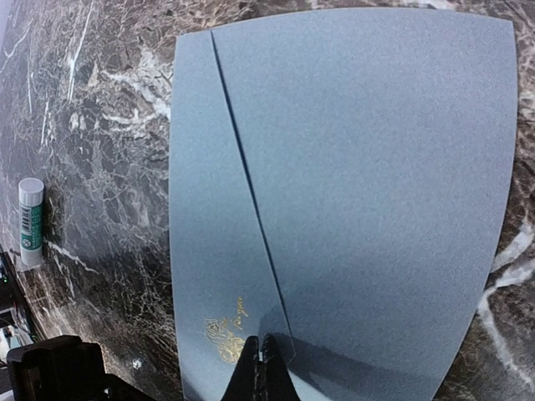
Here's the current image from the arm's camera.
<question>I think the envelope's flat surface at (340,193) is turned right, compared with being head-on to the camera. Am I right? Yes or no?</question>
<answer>No.</answer>
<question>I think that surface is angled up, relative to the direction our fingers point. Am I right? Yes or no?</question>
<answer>Yes.</answer>
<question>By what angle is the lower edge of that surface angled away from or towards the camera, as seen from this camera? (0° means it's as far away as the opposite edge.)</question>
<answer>6 degrees away.</answer>
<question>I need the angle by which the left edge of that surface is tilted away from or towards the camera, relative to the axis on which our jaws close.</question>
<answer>31 degrees away.</answer>
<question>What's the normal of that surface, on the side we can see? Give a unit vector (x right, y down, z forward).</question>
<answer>x=-0.49, y=0.13, z=-0.86</answer>
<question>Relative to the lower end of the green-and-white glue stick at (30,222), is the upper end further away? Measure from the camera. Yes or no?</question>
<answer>No.</answer>
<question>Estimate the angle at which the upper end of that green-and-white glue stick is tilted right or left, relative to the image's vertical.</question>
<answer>1 degree left.</answer>
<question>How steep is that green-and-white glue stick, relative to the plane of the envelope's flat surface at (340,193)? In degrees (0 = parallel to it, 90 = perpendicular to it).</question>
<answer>0 degrees.</answer>
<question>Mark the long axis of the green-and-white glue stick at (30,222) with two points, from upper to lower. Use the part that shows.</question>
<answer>(31,178) and (33,265)</answer>
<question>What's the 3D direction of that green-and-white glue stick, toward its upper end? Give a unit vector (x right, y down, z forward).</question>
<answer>x=0.41, y=-0.83, z=-0.37</answer>
